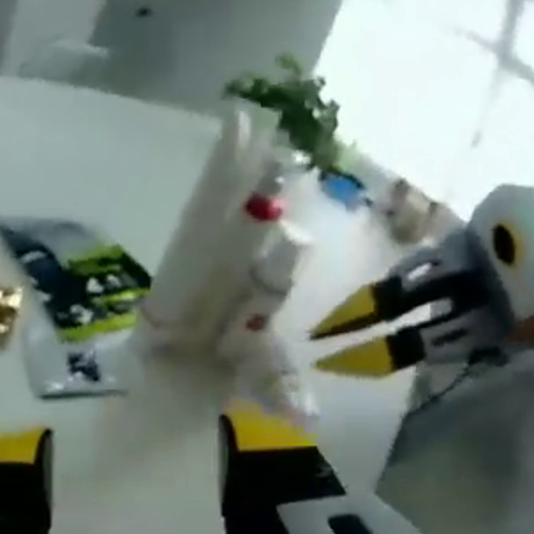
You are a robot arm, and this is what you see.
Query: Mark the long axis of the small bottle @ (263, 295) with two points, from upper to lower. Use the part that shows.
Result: (297, 227) and (226, 360)
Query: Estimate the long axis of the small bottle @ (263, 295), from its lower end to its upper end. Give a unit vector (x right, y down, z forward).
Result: (0.42, -0.84, -0.35)
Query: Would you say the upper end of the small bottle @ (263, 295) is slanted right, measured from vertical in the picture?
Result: yep
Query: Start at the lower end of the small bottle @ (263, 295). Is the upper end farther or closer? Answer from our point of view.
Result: closer
